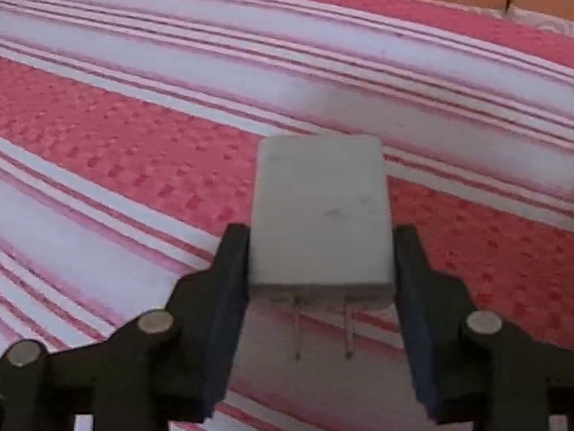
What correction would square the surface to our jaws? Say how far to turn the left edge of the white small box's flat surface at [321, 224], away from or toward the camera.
turn it 3° toward the camera
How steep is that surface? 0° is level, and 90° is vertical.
4°
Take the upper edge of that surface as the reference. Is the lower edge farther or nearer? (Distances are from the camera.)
nearer
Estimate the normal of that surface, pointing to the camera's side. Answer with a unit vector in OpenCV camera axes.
(-0.10, -0.52, -0.84)
